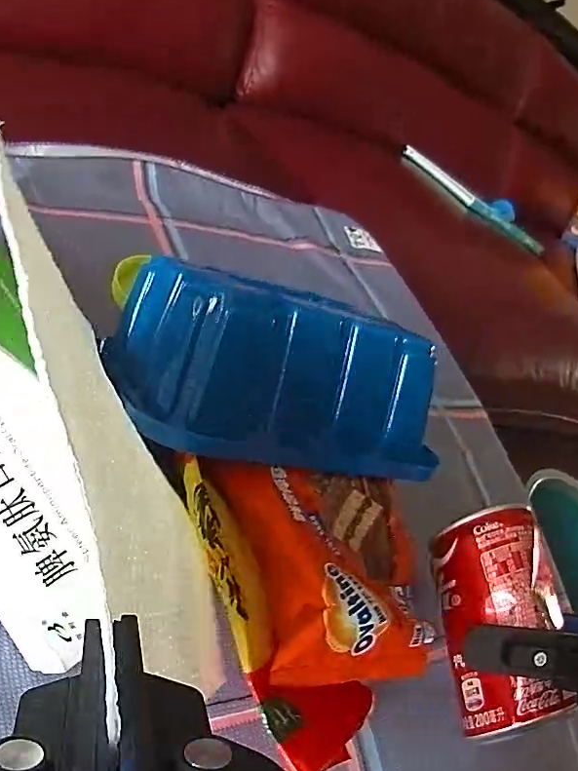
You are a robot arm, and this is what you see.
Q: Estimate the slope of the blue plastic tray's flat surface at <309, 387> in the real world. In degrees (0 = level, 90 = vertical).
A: 49°
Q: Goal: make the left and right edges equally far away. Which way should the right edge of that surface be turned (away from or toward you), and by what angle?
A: turn it 33° toward me
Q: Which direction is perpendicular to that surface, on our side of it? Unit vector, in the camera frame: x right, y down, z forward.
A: x=0.52, y=0.15, z=-0.84
